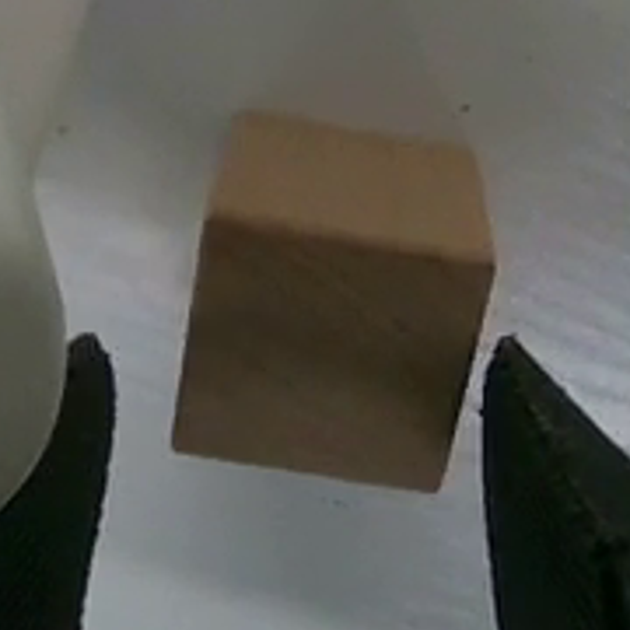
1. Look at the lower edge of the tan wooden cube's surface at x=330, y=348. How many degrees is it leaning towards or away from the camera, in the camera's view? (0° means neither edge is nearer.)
29 deg away from the camera
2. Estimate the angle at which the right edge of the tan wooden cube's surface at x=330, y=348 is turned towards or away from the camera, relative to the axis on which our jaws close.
1 deg towards the camera
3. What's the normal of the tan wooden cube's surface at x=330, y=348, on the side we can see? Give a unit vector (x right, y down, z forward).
x=-0.05, y=0.47, z=-0.88
